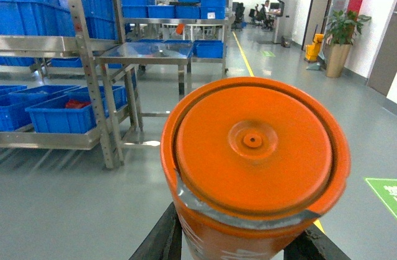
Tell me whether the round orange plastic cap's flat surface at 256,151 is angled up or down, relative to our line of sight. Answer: up
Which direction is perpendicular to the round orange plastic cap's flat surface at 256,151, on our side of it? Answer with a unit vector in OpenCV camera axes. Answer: (-0.03, -0.36, -0.93)
